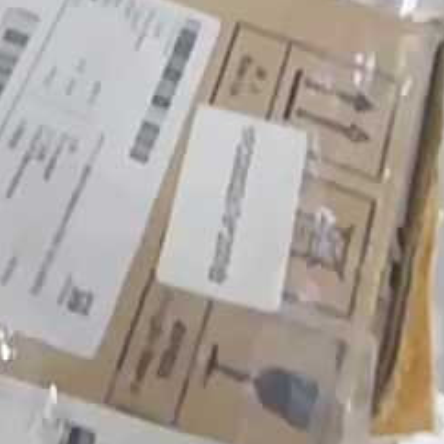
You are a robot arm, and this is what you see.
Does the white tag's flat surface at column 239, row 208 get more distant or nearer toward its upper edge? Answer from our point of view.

More distant

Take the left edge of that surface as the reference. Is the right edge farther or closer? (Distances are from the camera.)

Farther

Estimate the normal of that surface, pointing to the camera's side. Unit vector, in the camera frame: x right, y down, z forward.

[0.21, -0.36, -0.91]

